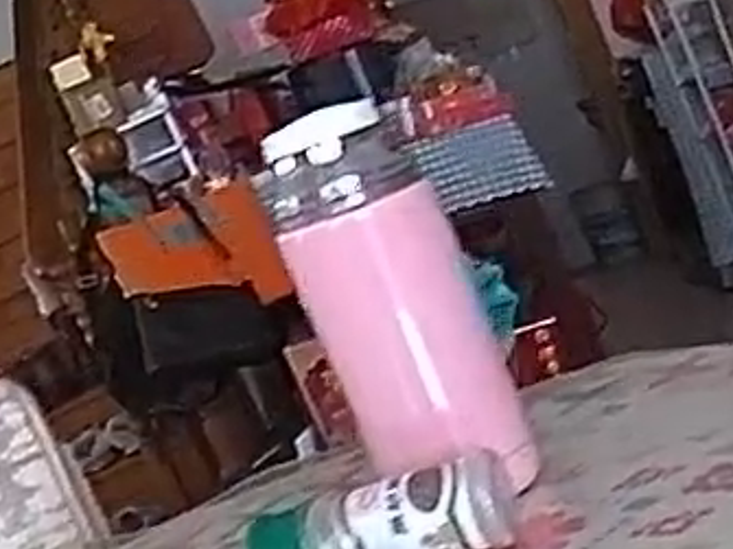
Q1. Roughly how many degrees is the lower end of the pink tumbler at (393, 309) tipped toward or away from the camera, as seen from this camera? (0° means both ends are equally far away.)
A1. 5 degrees away

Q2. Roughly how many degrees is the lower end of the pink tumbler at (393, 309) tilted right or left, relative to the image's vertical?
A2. 24 degrees right

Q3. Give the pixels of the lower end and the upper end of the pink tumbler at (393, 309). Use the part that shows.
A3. (478, 505) and (305, 116)

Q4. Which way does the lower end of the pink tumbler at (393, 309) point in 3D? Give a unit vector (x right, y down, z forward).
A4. x=0.39, y=0.92, z=0.06

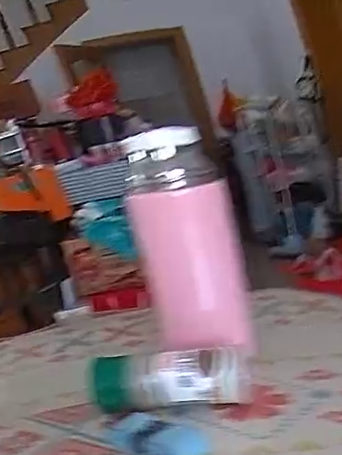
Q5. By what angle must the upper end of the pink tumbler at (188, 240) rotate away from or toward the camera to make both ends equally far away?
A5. turn it 8 degrees away from the camera

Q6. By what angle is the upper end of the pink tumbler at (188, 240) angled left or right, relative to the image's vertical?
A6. 10 degrees left

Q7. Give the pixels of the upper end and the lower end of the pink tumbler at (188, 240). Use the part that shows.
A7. (164, 127) and (206, 357)

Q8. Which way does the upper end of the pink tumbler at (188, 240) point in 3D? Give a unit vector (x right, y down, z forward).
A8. x=-0.15, y=-0.98, z=-0.11

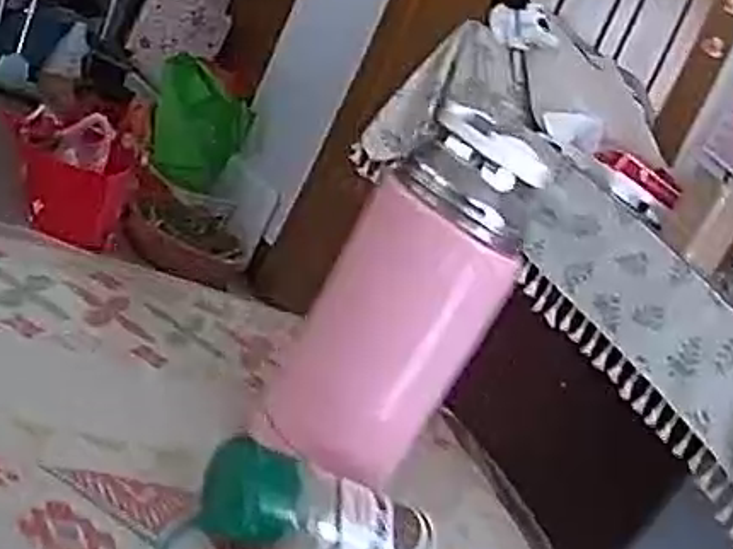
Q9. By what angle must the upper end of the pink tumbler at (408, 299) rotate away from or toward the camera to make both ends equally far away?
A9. turn it 11 degrees away from the camera

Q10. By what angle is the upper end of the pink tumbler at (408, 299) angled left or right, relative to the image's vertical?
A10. 31 degrees right

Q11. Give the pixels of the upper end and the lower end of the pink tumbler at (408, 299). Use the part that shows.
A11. (506, 124) and (301, 471)

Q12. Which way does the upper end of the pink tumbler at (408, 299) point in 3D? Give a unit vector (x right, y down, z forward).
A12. x=0.52, y=-0.84, z=-0.18

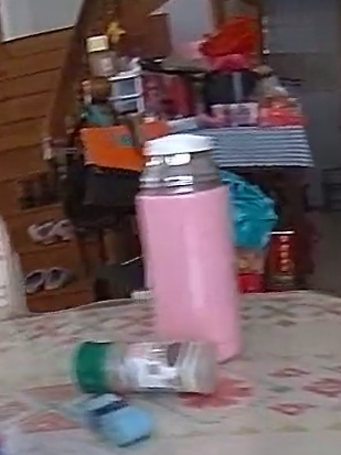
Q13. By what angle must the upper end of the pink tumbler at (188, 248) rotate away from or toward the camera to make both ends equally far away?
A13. turn it 9 degrees away from the camera

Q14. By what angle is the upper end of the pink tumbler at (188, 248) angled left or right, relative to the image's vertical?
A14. 8 degrees left

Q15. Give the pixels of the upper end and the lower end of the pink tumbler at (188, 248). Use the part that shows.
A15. (173, 134) and (204, 363)

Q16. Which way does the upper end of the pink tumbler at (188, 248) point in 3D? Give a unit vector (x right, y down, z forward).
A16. x=-0.14, y=-0.98, z=-0.12

